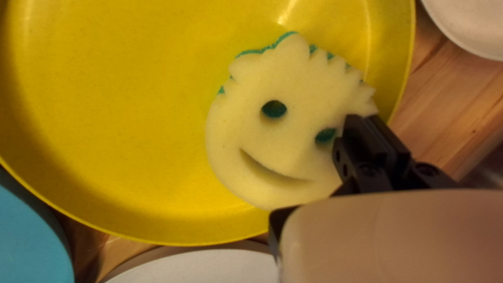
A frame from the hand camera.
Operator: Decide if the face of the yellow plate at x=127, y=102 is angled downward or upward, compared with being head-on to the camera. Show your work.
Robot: Normal (right, down, forward): (0.20, 0.50, -0.85)
Result: Down.
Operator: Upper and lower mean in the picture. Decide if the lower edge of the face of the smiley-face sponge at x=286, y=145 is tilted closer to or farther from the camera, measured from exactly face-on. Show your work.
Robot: Normal (right, down, forward): (0.03, 0.39, -0.92)
Result: Farther.
